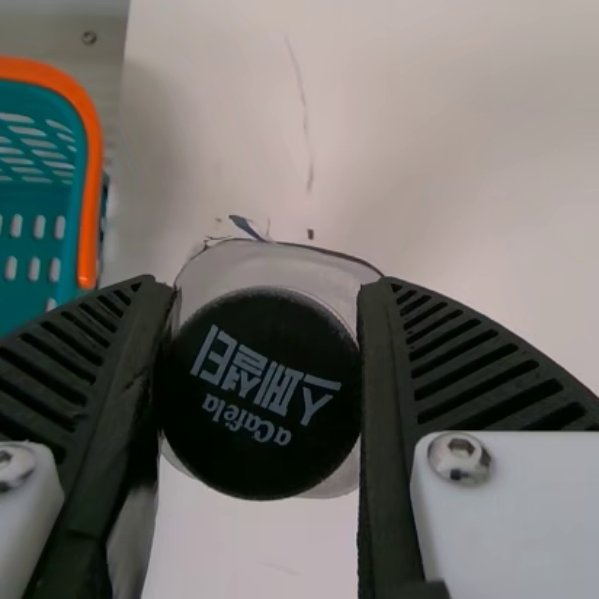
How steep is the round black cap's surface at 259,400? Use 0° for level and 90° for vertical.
4°
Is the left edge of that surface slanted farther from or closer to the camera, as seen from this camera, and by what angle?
farther by 6°
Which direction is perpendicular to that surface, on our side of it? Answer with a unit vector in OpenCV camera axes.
(-0.03, 0.01, -1.00)
